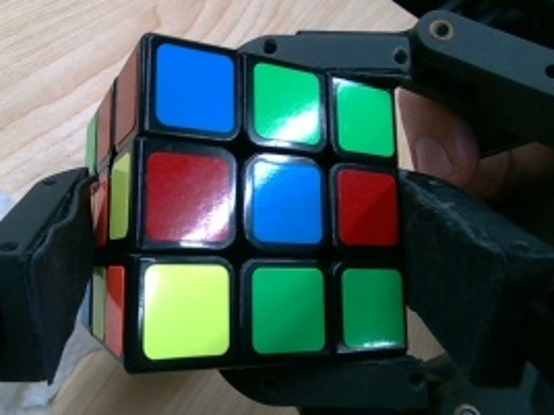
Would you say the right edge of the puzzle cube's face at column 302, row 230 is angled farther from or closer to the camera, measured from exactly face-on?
Farther from the camera

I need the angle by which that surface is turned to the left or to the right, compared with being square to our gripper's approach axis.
To the right by 15 degrees

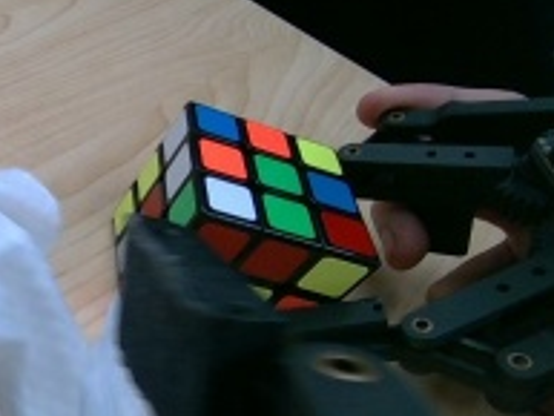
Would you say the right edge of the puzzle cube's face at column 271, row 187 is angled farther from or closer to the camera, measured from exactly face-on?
Farther from the camera

